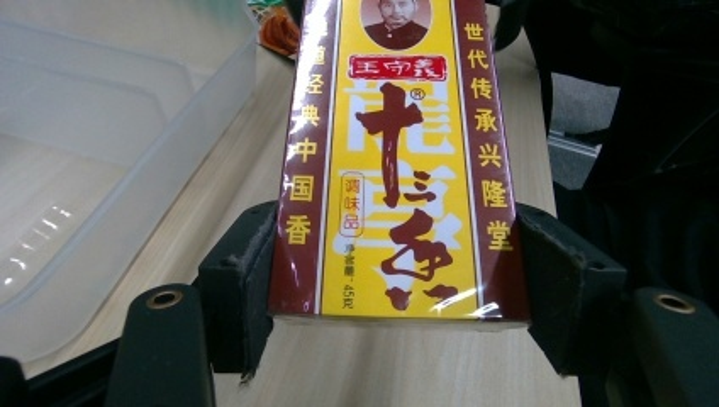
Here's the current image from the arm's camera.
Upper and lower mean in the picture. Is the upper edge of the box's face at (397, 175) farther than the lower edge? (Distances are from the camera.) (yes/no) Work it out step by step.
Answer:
Normal (right, down, forward): [0.00, -0.38, -0.92]
Result: yes
